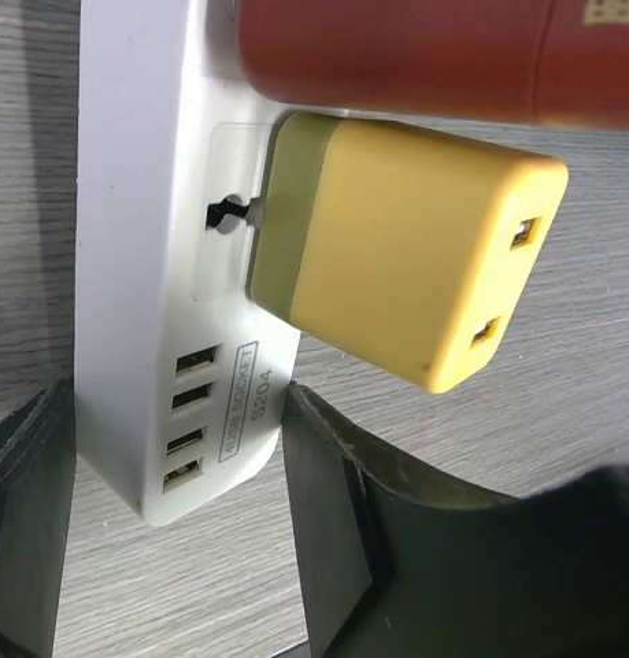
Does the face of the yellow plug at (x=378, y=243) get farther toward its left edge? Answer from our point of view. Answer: Yes
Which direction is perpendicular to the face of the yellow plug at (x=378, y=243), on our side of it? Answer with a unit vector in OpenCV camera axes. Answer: [-0.53, 0.22, -0.82]
